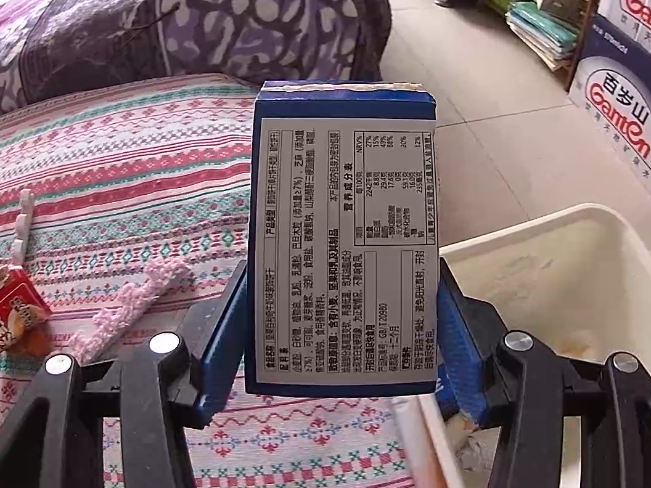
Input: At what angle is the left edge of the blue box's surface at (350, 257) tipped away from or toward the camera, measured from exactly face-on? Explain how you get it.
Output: Normal (right, down, forward): x=0.01, y=-0.03, z=-1.00
Result: Toward the camera by 4 degrees
